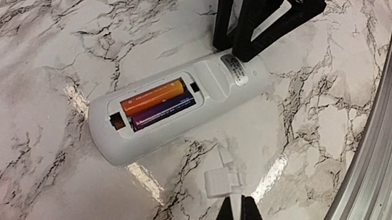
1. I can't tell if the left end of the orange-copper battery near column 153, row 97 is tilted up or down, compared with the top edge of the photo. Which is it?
Down.
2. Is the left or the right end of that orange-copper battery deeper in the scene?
The right end.
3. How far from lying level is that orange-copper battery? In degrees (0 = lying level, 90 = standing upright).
3 degrees.
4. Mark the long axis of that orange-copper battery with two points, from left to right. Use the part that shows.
column 123, row 110 and column 182, row 84
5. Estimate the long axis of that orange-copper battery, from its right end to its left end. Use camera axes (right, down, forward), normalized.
x=-0.85, y=0.41, z=-0.31
